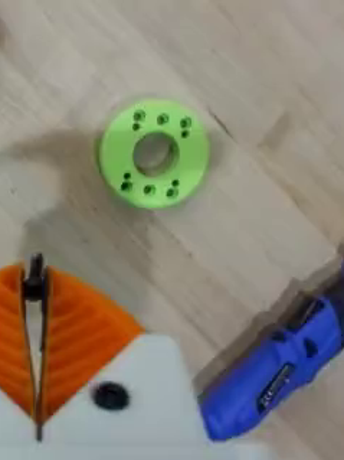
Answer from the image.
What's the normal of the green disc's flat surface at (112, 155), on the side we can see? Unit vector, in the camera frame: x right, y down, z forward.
(0.23, 0.15, -0.96)

